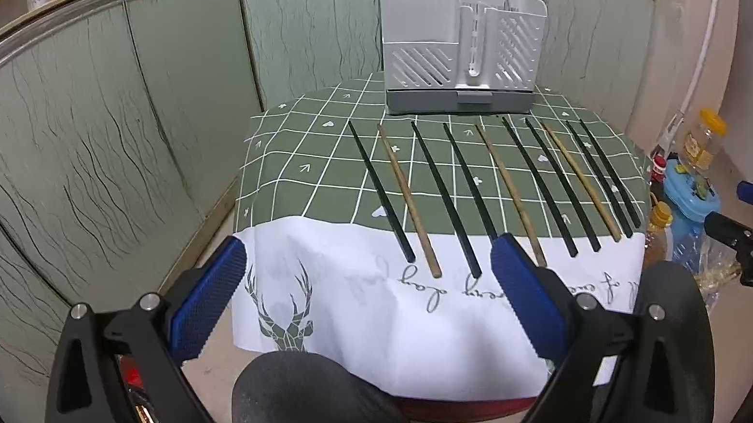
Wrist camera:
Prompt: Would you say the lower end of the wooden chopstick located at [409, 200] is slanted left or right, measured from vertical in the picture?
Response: Right.

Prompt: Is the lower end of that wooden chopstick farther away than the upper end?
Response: No.

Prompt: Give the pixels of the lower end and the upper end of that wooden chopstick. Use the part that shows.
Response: [438, 278] and [378, 123]

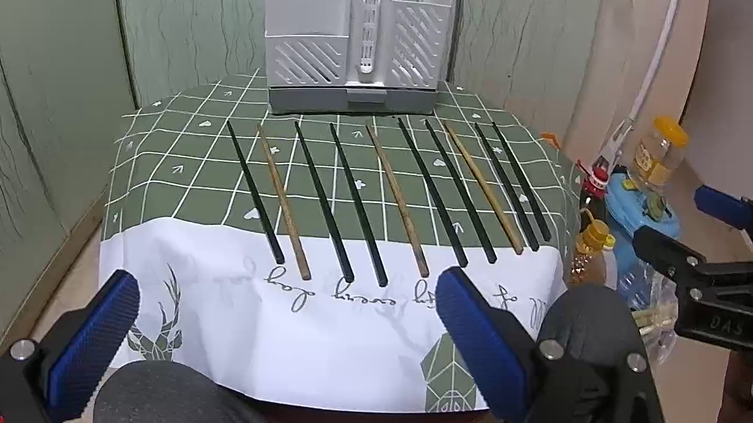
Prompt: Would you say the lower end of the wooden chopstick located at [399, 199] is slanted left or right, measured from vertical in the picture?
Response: Right.

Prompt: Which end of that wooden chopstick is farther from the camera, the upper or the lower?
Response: The upper end.

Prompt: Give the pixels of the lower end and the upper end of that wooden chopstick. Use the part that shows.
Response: [426, 277] and [368, 123]

